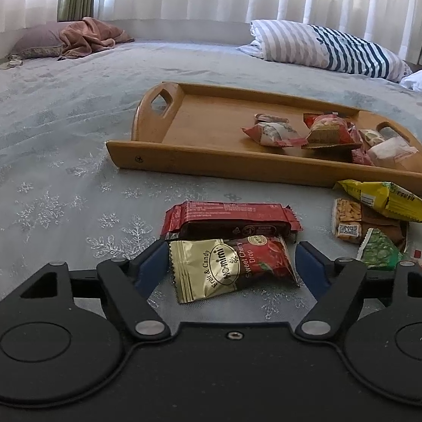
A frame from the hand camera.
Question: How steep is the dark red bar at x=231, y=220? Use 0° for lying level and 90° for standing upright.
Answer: 2°.

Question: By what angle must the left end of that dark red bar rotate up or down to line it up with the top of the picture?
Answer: 0°.

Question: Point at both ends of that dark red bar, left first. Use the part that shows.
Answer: x=160, y=219 and x=302, y=220

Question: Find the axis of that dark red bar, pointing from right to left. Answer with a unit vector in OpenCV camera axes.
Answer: x=-1.00, y=-0.01, z=-0.06

